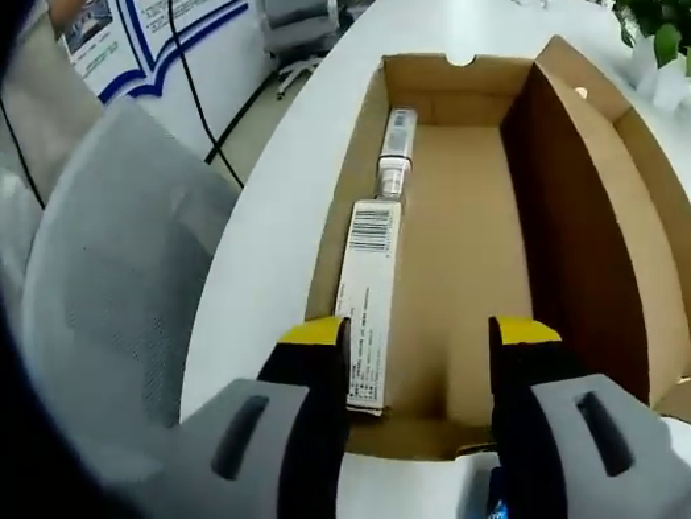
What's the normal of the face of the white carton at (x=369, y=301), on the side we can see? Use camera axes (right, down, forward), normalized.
(-0.21, -0.41, -0.89)

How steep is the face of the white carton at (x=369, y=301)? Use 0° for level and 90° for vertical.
3 degrees

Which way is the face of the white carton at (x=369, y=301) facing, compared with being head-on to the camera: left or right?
left

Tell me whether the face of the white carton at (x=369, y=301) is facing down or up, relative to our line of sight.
up

